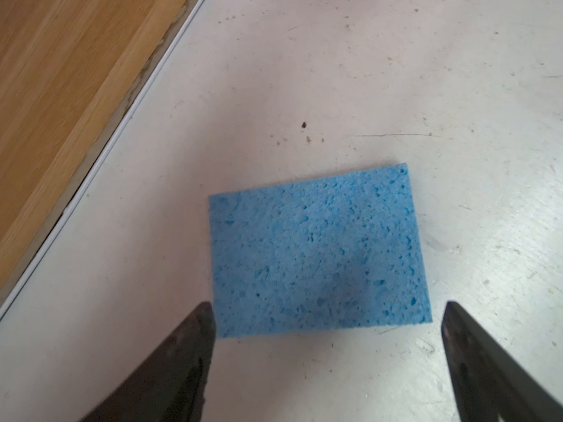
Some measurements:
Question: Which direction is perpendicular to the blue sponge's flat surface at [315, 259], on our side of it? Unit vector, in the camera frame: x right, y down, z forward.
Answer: (-0.35, 0.02, -0.94)

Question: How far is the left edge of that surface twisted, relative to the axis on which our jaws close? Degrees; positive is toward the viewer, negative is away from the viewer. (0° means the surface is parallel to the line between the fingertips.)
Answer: -12

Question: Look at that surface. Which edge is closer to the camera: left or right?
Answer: Right

